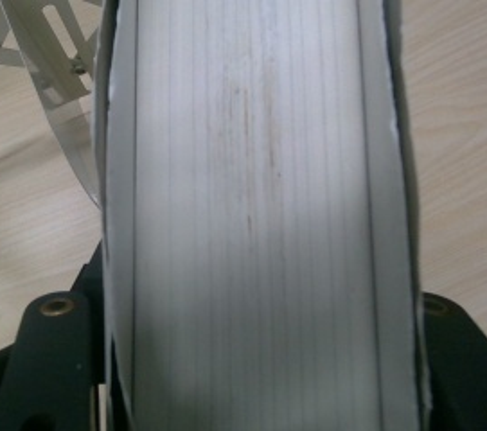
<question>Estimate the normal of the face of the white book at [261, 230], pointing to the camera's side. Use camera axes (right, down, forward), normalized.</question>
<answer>(0.04, -0.06, -1.00)</answer>
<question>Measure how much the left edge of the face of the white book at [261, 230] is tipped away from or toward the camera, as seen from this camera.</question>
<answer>Toward by 5°.</answer>
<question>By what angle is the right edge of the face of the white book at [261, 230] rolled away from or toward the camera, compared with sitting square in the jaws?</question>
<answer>Toward by 6°.</answer>
